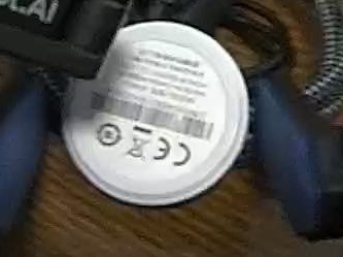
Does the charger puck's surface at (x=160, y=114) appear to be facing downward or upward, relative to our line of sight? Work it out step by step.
Normal (right, down, forward): (0.00, -0.29, -0.96)
Result: up

